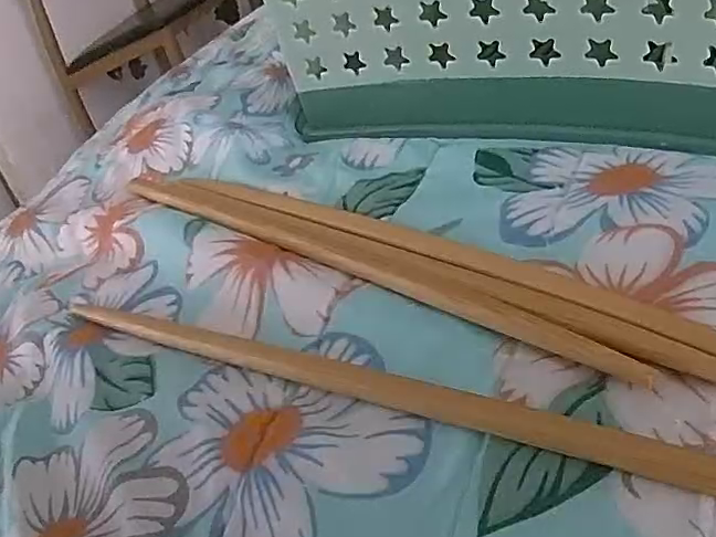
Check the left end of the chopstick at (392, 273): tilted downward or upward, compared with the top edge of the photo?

up

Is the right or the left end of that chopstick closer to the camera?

right

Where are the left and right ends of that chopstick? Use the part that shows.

(131, 180) and (655, 379)

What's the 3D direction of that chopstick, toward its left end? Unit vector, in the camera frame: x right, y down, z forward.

[-0.67, -0.27, 0.70]

